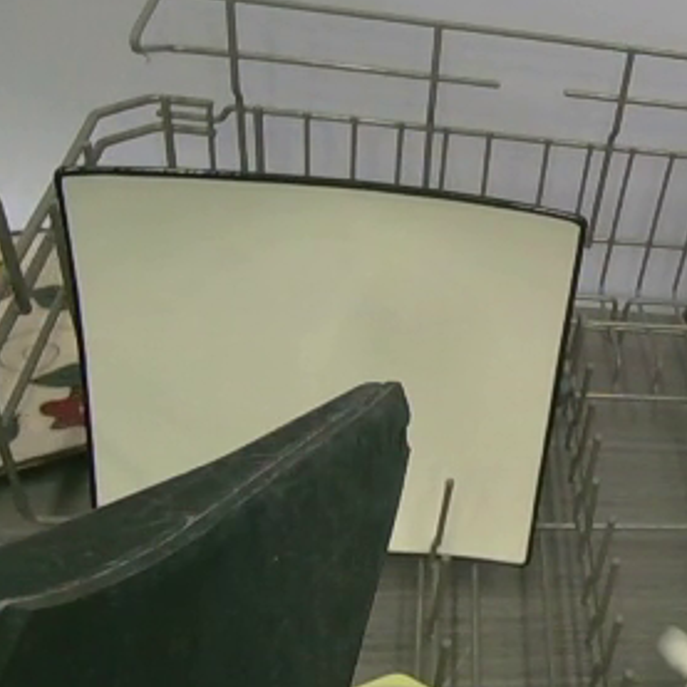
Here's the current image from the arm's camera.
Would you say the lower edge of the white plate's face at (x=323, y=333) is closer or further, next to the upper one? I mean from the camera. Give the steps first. Normal (right, down, forward): (-0.07, 0.57, -0.82)
Result: Further
